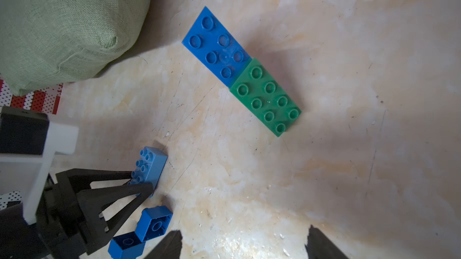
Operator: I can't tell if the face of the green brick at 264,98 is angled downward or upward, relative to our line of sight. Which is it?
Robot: down
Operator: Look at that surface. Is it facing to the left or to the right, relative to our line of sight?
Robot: right
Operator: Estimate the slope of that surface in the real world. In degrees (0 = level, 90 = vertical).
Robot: 51 degrees
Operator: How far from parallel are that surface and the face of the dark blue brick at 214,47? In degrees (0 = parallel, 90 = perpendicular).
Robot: 4 degrees
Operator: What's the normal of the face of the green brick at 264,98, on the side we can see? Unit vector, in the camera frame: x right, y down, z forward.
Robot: (0.11, 0.35, -0.93)
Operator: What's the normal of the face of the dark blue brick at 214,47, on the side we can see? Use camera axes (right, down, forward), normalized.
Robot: (0.08, 0.29, -0.95)
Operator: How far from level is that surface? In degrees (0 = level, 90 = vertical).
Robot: 47 degrees
